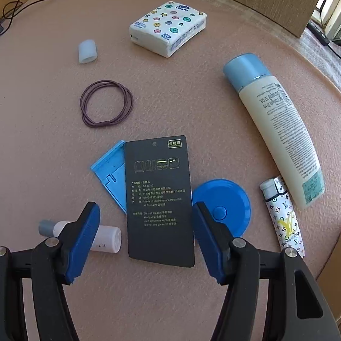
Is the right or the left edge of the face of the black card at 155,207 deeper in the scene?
Left

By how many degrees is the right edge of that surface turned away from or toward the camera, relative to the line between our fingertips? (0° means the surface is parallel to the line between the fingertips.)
15° toward

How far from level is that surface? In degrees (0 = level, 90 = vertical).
7°

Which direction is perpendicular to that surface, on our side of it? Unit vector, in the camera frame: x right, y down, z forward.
[-0.12, -0.12, -0.99]

